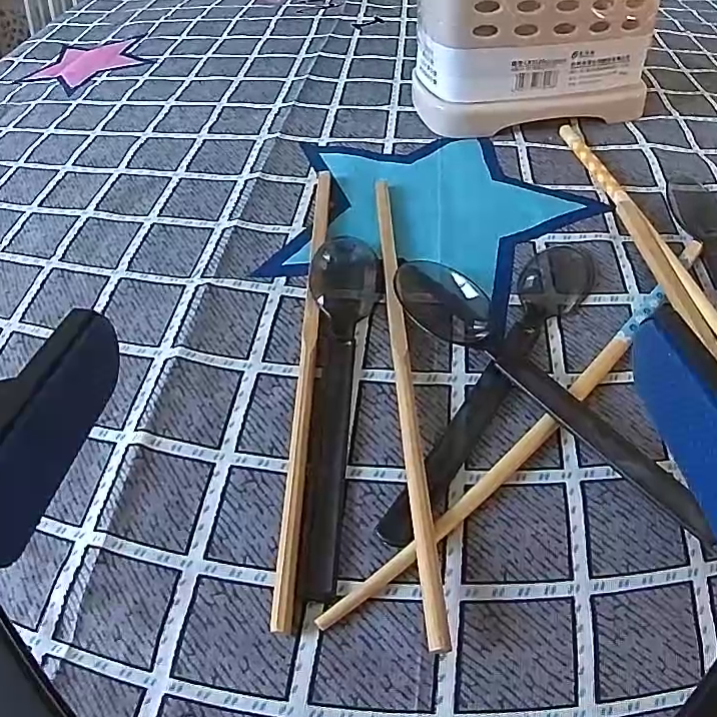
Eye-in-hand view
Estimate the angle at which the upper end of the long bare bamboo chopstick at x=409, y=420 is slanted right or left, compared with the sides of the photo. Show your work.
Ends: upper x=378, y=181; lower x=438, y=653
Result: 7° left
